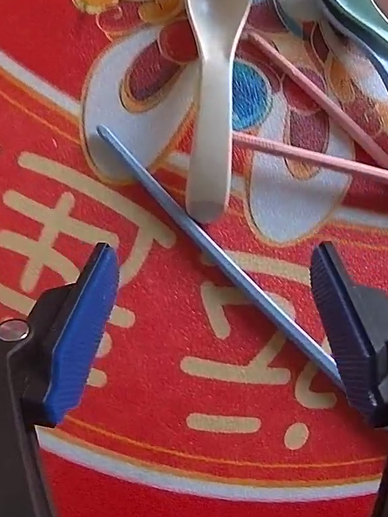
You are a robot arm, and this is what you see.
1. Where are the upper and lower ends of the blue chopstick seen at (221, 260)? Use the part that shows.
(97, 125) and (351, 386)
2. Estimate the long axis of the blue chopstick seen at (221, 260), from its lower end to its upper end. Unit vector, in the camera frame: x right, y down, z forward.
(-0.69, -0.73, 0.01)
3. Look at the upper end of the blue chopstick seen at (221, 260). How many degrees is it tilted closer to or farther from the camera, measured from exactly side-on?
Closer by 3°.
